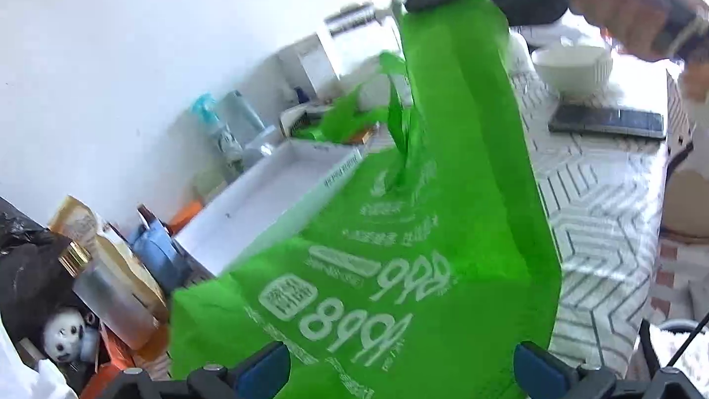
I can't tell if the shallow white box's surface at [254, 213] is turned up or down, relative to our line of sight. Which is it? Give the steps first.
Normal (right, down, forward): (-0.37, -0.74, -0.57)
Result: up
